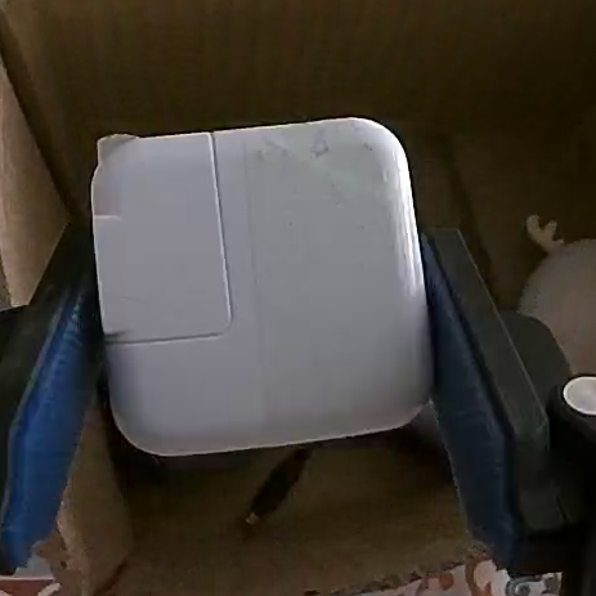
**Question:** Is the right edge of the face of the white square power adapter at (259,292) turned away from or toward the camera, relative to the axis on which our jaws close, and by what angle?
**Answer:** 0 degrees.

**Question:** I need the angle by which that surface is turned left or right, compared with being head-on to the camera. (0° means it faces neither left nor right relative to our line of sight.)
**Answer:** Right by 1 degree.

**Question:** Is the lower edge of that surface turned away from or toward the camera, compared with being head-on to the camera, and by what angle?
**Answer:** Away by 2 degrees.

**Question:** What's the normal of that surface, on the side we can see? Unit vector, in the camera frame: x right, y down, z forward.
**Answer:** x=0.07, y=0.05, z=-1.00

